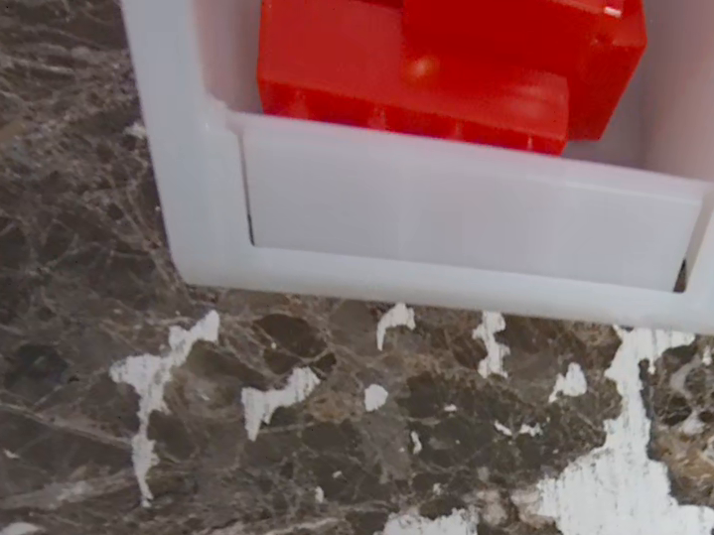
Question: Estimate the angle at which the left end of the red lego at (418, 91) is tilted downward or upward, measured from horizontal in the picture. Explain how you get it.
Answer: Ends: left (256, 69); right (570, 113)
Result: Up by 8 deg

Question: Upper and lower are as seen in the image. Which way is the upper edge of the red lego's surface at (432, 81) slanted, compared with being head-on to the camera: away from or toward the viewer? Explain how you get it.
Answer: Normal (right, down, forward): [-0.01, -0.36, -0.93]
Result: Away

